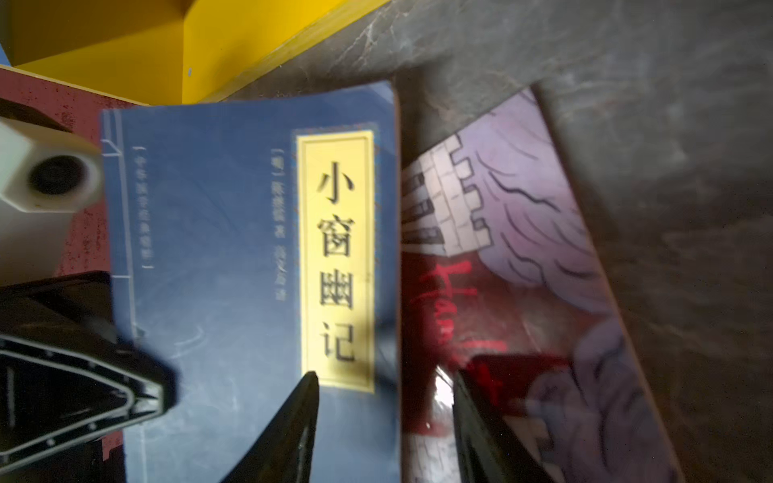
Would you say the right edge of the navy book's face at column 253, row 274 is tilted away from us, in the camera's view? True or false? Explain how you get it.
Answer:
Normal (right, down, forward): x=-0.19, y=0.04, z=-0.98
Result: False
